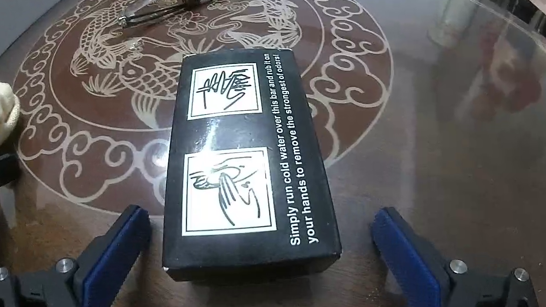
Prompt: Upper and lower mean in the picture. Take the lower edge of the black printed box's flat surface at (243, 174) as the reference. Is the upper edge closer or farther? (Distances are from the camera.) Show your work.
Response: Normal (right, down, forward): (0.04, -0.54, -0.84)
Result: farther

